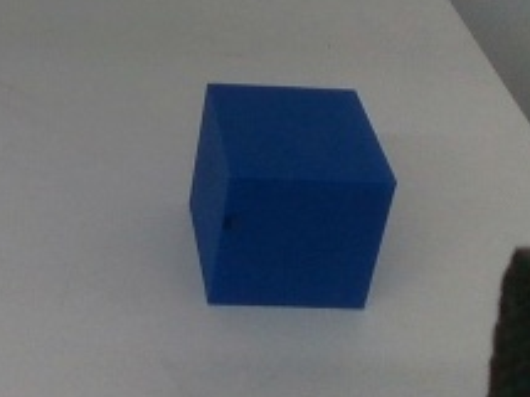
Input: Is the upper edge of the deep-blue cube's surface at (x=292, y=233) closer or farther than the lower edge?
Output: closer
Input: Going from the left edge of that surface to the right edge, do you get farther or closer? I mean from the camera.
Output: farther
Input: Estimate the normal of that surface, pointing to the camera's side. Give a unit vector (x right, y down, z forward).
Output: (0.14, 0.61, -0.78)
